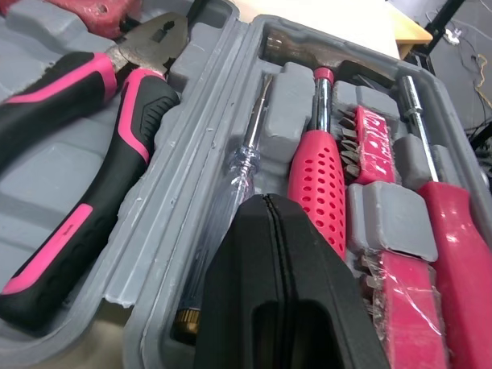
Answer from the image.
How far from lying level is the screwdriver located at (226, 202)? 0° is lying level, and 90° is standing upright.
5°
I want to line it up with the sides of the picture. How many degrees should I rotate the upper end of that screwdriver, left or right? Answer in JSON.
{"turn": "left", "degrees": 22}
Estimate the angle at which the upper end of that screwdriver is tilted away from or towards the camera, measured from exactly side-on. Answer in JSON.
{"direction": "away", "degrees": 39}
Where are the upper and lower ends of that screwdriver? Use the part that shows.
(276, 76) and (172, 338)
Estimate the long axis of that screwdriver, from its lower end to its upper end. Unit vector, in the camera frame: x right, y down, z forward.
x=0.28, y=-0.76, z=0.59
